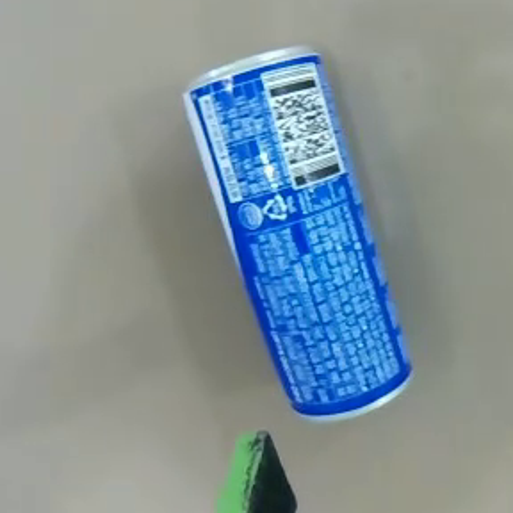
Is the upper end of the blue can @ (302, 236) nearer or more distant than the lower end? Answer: nearer
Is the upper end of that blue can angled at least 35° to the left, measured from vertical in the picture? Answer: nope
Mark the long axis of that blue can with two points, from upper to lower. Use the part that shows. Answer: (251, 57) and (359, 413)
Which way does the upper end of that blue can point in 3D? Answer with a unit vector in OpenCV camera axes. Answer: x=-0.30, y=-0.94, z=-0.18
